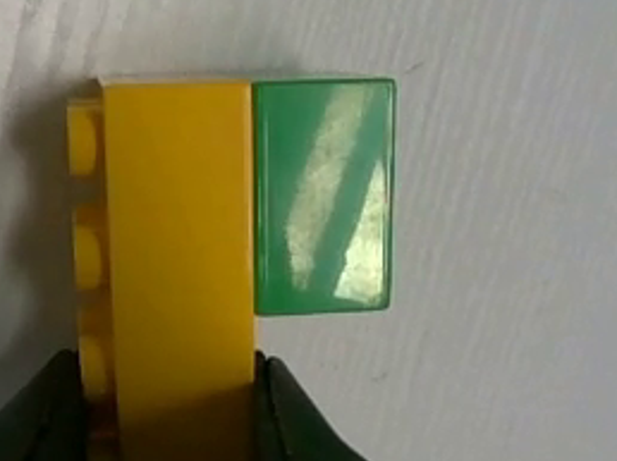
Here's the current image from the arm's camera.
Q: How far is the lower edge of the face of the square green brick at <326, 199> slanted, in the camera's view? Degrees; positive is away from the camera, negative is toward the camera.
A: 9
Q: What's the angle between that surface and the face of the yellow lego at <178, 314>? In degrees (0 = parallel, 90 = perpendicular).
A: 9°
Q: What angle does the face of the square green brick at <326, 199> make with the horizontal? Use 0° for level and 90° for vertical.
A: 6°
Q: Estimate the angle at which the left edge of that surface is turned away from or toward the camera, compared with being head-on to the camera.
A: 23° toward
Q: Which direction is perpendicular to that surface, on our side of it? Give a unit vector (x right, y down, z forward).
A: [0.36, 0.18, -0.91]
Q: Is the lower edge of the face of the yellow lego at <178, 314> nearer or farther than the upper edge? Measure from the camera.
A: Farther
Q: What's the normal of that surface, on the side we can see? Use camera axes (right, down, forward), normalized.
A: [0.21, 0.20, -0.96]
